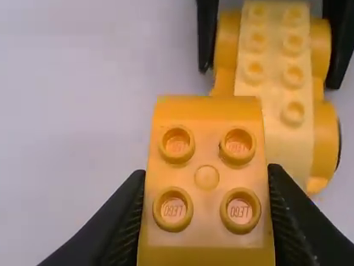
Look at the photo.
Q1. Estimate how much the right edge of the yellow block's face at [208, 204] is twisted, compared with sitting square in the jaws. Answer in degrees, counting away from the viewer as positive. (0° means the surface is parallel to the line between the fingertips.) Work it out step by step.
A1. Normal (right, down, forward): [-0.08, -0.38, -0.92]
Line between the fingertips: [1.00, 0.00, -0.09]
Result: 0

